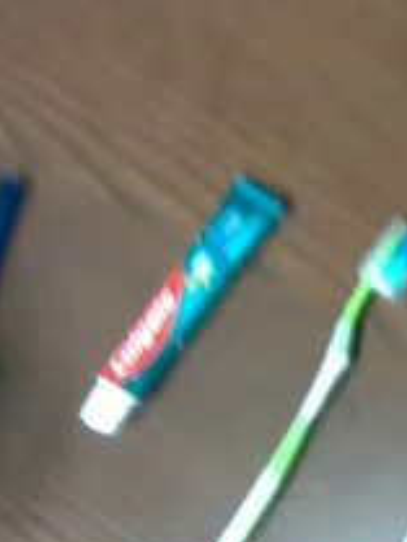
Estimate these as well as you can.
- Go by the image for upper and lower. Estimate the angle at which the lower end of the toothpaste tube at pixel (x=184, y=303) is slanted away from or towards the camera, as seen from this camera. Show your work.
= Ends: lower (x=92, y=428); upper (x=268, y=189)
Axis, upper to lower (right, down, forward): (-0.55, 0.83, 0.06)
Result: away by 6 degrees
